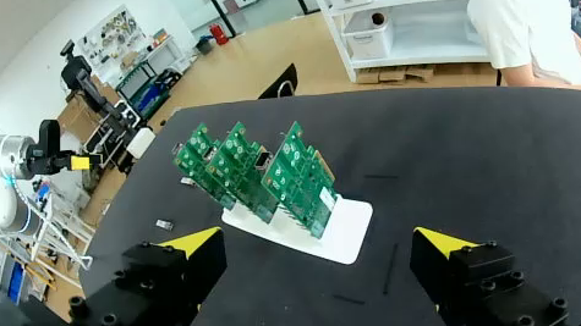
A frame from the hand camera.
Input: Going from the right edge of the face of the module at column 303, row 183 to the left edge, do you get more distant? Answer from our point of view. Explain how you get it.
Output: Normal (right, down, forward): [0.77, 0.08, -0.63]
Result: No
